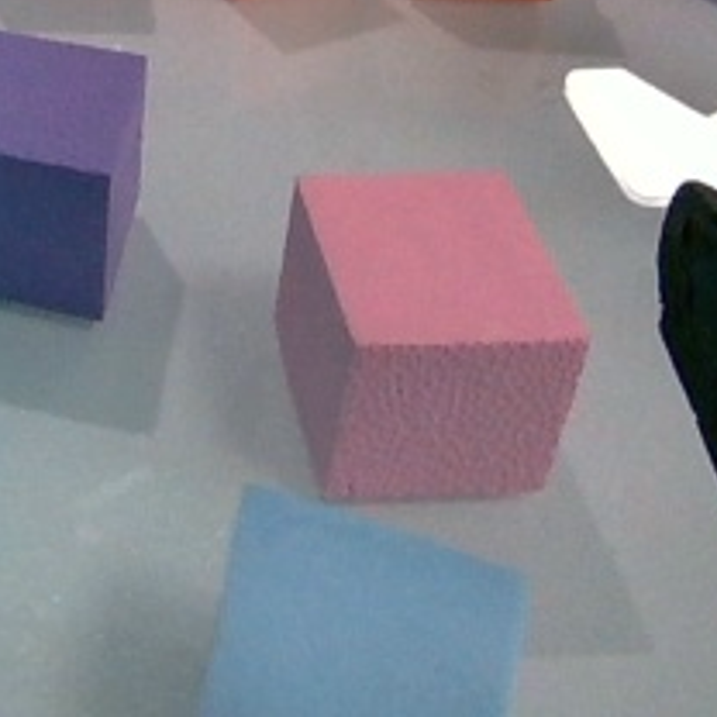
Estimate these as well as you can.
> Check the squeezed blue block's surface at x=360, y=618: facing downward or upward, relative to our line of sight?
up
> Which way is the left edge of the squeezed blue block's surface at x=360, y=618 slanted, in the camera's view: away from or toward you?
toward
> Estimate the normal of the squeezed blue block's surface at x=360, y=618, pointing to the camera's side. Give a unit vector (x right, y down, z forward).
(0.12, -0.67, -0.73)
